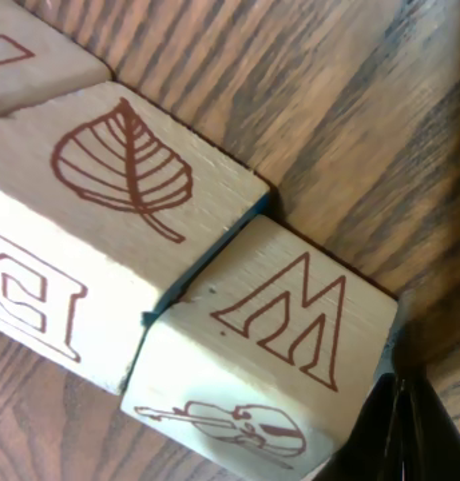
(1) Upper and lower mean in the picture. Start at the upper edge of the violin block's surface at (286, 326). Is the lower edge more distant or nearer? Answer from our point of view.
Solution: nearer
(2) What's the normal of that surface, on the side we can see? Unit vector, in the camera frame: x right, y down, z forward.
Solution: x=0.24, y=-0.55, z=-0.80
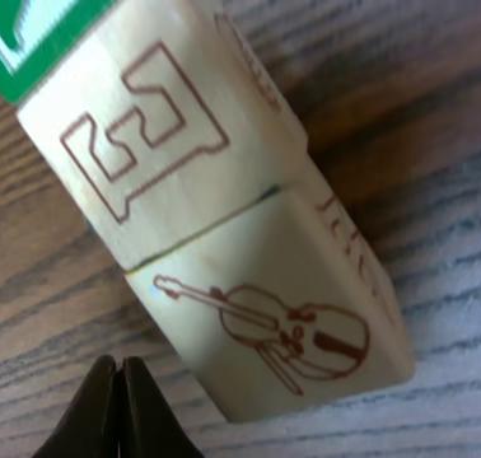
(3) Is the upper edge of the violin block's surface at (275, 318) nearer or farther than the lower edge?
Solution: nearer
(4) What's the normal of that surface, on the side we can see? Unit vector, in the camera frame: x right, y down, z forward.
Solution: x=-0.14, y=0.35, z=-0.93
